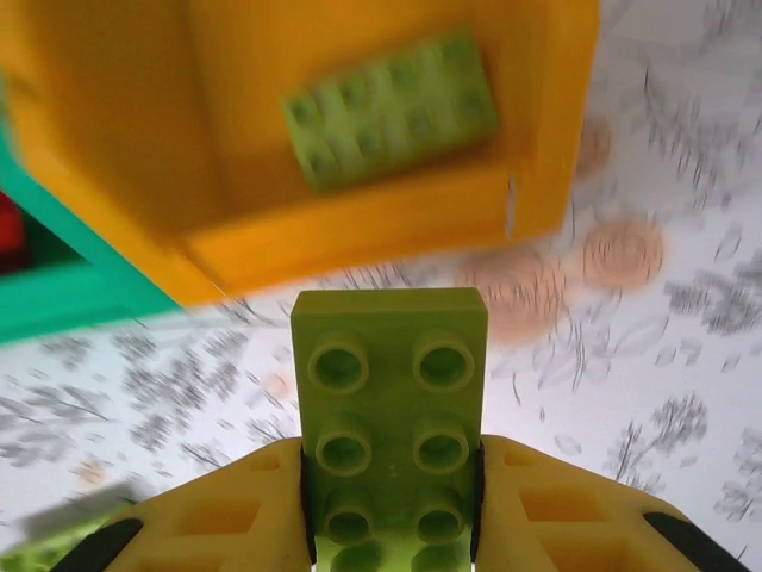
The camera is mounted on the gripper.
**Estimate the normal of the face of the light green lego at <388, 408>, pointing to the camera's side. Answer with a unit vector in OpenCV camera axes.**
x=-0.01, y=0.25, z=-0.97

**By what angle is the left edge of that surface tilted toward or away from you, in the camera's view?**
0°

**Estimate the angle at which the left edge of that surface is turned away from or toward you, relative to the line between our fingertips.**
0°

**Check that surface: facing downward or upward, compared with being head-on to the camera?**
down

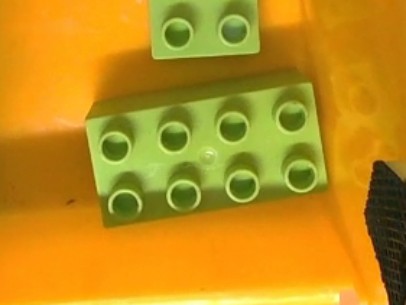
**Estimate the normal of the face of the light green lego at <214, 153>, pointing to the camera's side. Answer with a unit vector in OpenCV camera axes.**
x=0.07, y=0.30, z=-0.95

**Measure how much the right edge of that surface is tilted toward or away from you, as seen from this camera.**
5° away

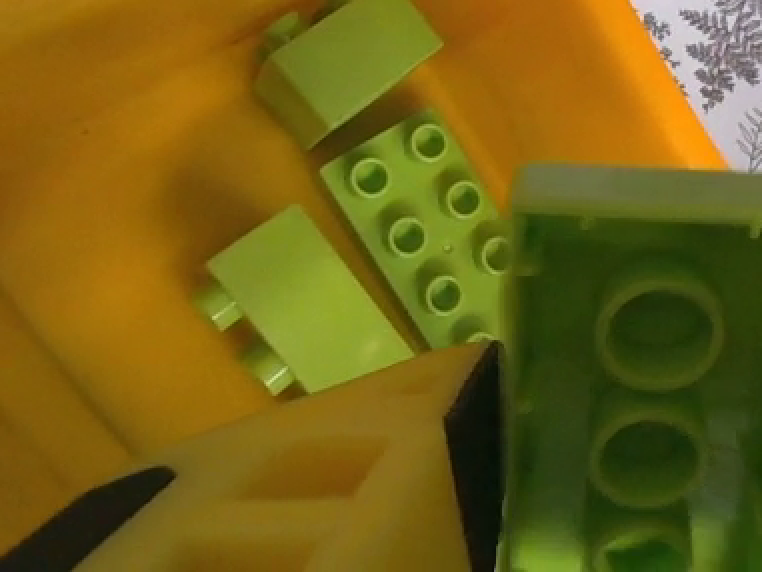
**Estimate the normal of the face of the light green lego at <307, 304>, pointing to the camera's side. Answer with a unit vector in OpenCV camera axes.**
x=0.18, y=0.02, z=-0.98

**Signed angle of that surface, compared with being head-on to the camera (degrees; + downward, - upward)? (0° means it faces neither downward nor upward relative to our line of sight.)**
2

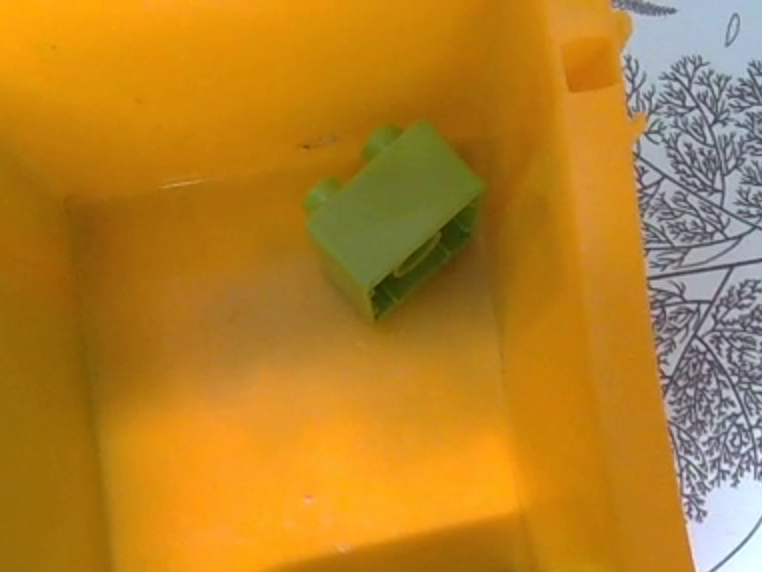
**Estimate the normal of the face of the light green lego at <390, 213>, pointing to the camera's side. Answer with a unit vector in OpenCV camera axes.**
x=-0.05, y=-0.24, z=-0.97

